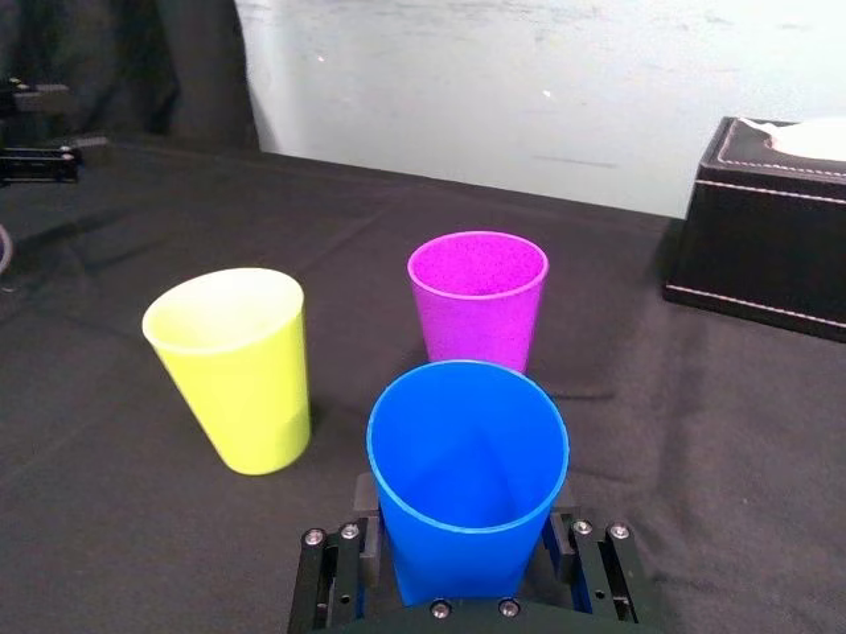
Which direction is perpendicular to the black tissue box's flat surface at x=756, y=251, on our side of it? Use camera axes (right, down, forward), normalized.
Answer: x=-0.52, y=0.51, z=-0.69
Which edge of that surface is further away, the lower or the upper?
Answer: Lower.
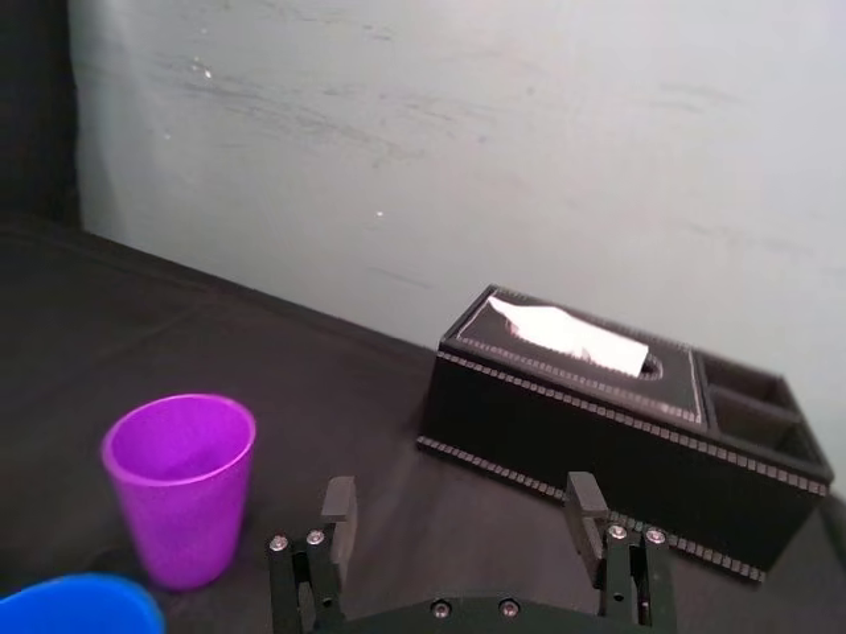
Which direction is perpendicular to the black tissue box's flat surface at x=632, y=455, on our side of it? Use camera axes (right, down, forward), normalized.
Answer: x=-0.38, y=0.35, z=-0.86
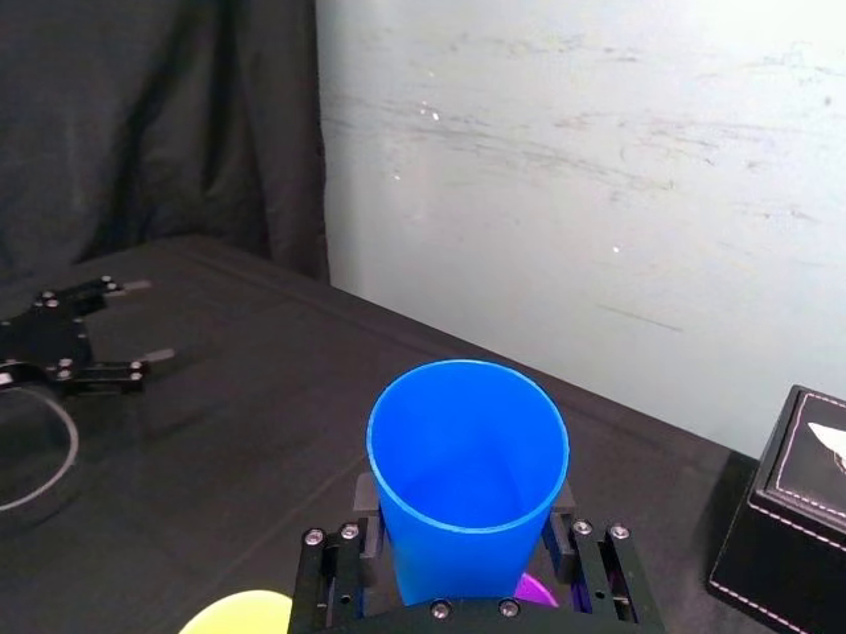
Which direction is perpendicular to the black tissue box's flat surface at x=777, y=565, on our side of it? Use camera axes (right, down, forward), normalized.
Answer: x=-0.65, y=0.40, z=-0.65
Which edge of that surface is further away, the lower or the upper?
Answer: Lower.
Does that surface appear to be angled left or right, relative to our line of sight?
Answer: Left.
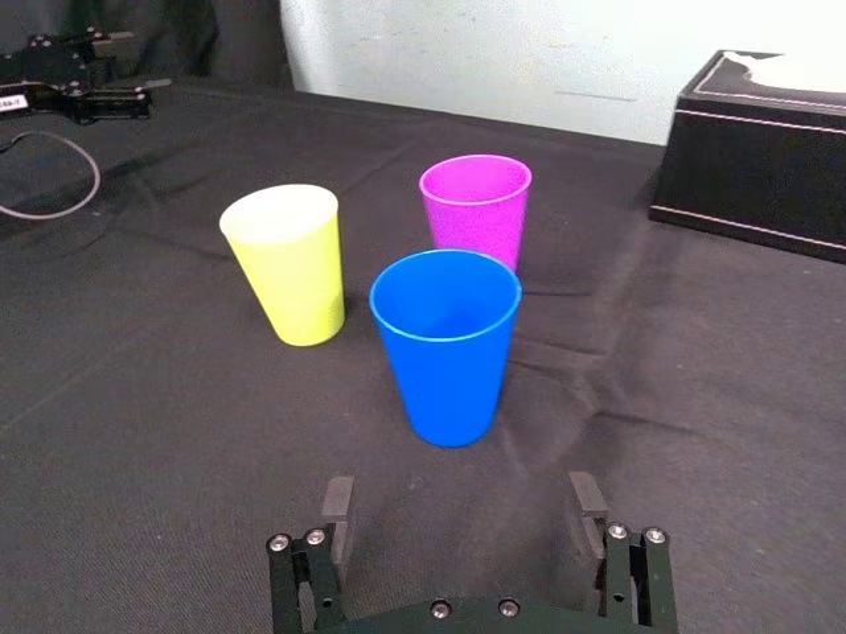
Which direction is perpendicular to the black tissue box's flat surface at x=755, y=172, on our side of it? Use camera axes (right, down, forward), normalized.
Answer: x=-0.57, y=0.57, z=-0.59
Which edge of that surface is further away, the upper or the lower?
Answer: Lower.
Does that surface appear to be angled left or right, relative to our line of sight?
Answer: Left.
